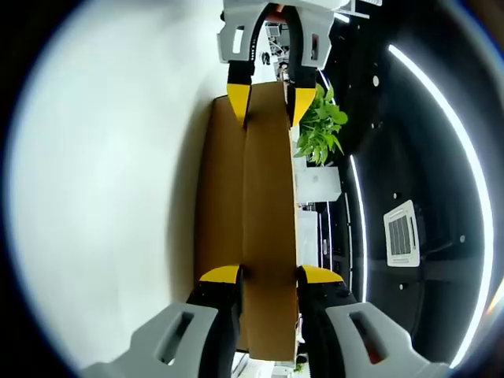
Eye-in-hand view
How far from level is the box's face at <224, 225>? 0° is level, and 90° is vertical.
83°

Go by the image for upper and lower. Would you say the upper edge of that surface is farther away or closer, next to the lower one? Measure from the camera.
farther away

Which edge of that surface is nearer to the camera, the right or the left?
right

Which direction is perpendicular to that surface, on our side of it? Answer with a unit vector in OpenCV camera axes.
(-0.40, -0.32, -0.86)

